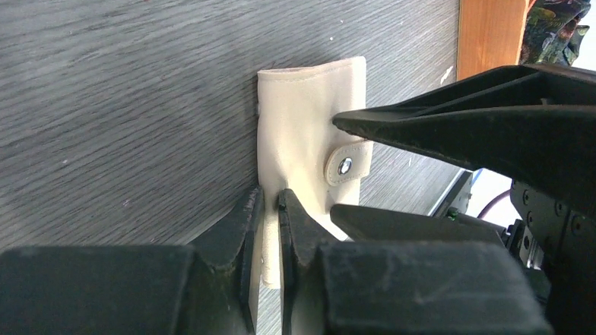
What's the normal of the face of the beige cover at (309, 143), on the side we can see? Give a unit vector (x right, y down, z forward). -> [0.61, 0.36, -0.70]
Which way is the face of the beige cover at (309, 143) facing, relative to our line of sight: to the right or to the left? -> to the right
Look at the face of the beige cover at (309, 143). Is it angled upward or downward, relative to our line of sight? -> downward
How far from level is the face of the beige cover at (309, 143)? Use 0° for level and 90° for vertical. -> 12 deg
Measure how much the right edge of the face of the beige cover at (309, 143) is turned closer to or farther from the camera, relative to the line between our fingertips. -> farther from the camera by 34 deg
